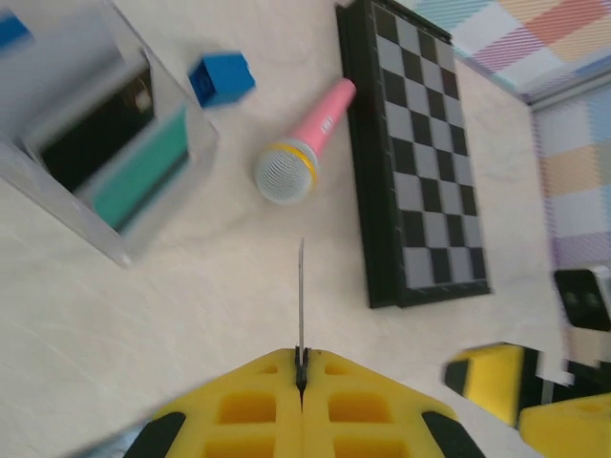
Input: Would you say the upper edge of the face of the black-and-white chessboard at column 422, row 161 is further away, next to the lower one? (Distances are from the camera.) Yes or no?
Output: yes
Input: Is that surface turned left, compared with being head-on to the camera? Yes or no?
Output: no
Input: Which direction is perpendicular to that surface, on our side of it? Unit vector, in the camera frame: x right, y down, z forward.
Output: (0.60, -0.17, -0.78)
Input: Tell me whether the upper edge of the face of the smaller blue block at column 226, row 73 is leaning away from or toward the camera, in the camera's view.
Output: away from the camera
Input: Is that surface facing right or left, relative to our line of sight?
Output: right
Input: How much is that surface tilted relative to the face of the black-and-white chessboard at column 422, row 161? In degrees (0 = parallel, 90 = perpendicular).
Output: 2°
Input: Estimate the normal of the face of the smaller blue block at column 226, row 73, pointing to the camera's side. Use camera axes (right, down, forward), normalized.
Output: (0.61, -0.14, -0.78)
